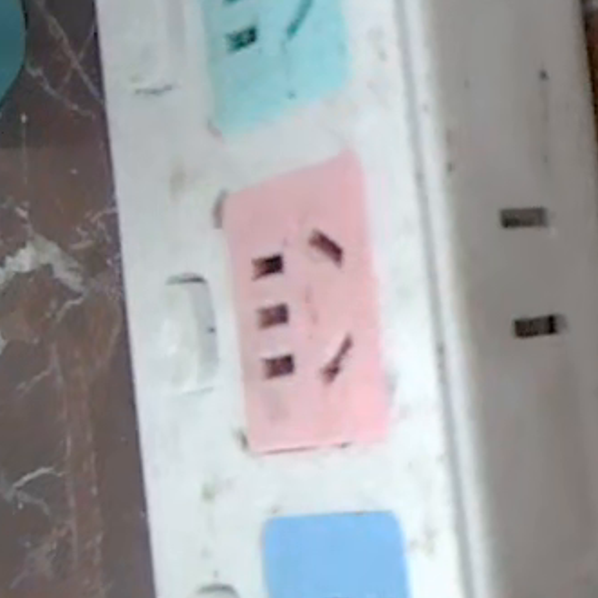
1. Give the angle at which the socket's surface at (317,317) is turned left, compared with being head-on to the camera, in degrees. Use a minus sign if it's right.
59
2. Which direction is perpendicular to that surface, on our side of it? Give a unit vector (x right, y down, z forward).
(-0.86, 0.07, -0.50)
